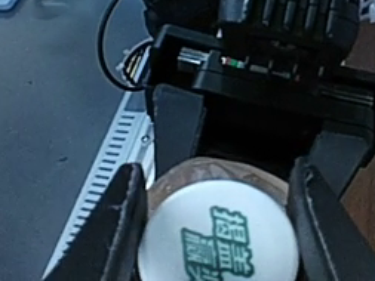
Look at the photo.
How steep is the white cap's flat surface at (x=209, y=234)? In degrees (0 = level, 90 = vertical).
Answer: 24°.
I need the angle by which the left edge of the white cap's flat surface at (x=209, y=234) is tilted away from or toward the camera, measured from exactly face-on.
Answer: Away from the camera by 4°.
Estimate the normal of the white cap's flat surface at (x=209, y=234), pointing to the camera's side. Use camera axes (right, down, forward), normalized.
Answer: x=-0.11, y=-0.22, z=-0.97
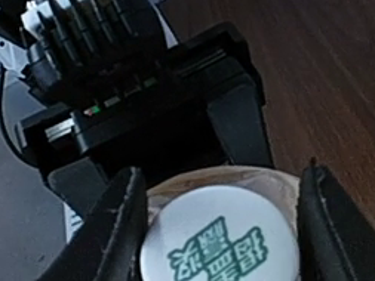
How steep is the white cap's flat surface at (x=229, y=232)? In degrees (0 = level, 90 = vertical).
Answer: 18°.
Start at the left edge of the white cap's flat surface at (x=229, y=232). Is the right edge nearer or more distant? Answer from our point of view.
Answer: Nearer.
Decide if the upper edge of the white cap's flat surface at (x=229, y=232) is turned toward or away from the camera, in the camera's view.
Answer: Away from the camera.
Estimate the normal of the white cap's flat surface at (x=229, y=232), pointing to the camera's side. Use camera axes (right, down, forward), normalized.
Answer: x=-0.22, y=-0.40, z=-0.89
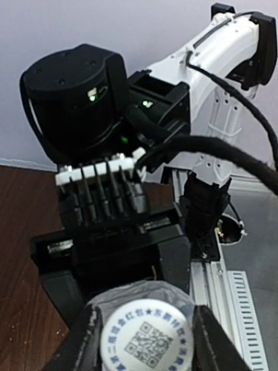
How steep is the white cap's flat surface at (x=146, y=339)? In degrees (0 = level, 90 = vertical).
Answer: 25°.
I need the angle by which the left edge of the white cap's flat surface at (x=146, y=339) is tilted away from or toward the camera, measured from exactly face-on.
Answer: Toward the camera by 4°.
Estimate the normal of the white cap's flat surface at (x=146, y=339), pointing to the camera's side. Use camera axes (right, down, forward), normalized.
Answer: x=0.04, y=-0.46, z=-0.89
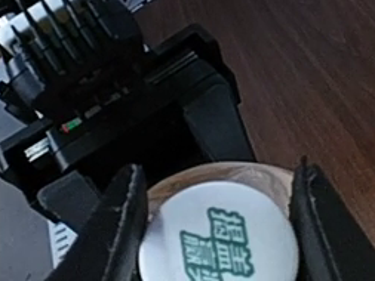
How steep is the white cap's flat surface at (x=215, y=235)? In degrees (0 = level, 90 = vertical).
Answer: 30°.
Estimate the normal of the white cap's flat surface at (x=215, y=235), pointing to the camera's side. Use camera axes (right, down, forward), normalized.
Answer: x=-0.03, y=-0.39, z=-0.92
